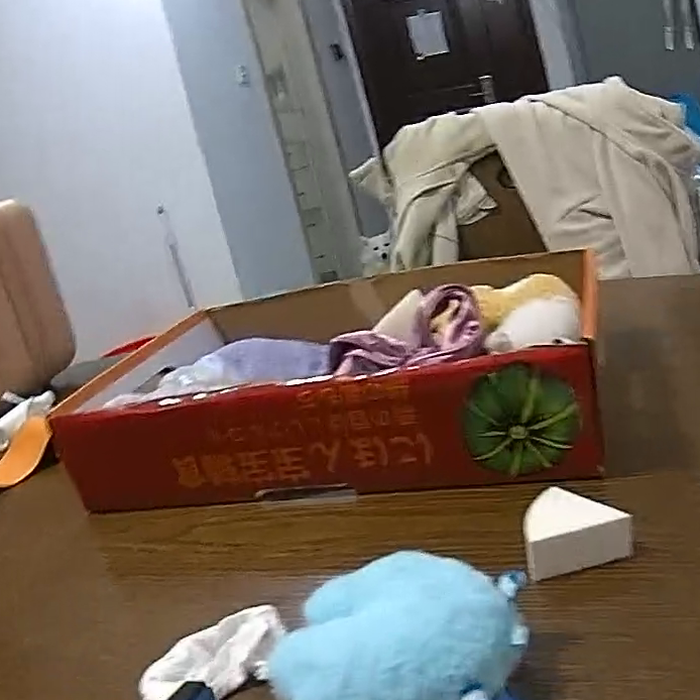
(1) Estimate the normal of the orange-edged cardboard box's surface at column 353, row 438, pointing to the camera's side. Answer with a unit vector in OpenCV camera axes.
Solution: [-0.28, 0.36, -0.89]
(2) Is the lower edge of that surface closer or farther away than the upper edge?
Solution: farther away
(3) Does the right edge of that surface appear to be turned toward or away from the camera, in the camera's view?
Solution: toward
